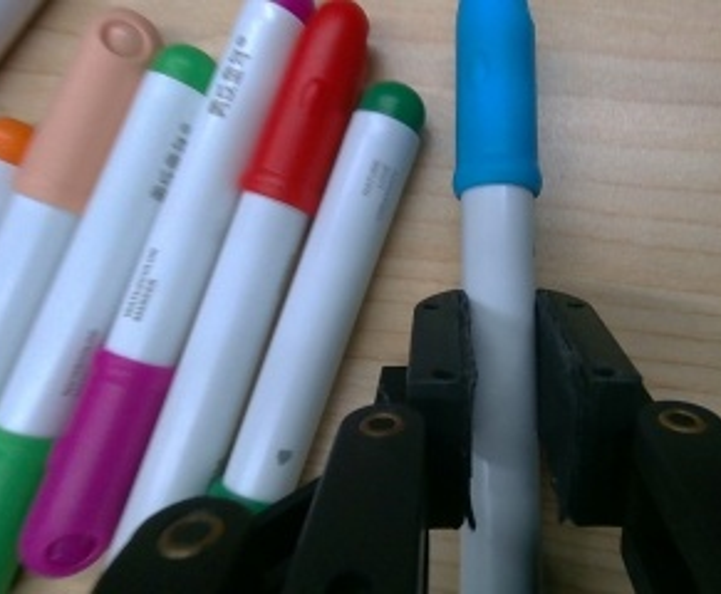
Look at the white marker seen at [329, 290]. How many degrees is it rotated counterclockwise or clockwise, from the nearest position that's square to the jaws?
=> Clockwise by 21 degrees
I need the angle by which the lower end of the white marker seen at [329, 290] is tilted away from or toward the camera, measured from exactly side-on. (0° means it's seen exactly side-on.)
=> Away by 1 degree
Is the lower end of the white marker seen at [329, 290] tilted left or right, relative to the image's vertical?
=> Left
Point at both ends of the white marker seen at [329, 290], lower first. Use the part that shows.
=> [249, 505] and [407, 87]
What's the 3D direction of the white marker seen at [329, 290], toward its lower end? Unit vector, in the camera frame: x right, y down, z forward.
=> [-0.35, 0.94, 0.00]
